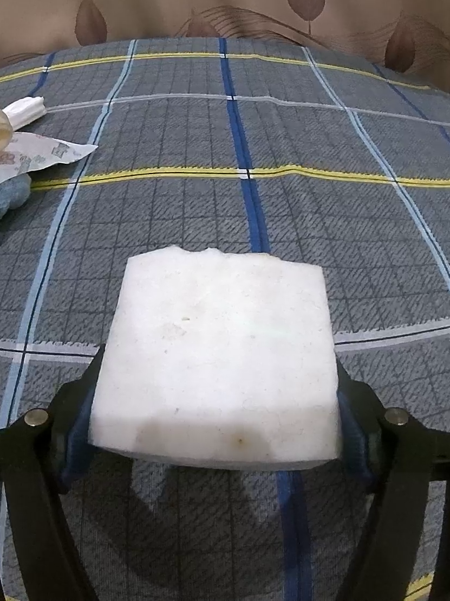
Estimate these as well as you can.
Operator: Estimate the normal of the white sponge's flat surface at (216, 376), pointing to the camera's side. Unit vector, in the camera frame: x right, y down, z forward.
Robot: x=0.08, y=-0.52, z=-0.85
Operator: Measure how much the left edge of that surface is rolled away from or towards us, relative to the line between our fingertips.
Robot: Towards by 3 degrees.
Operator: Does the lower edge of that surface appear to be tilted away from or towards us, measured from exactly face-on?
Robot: Towards.
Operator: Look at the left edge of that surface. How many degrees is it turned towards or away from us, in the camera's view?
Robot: Towards by 3 degrees.
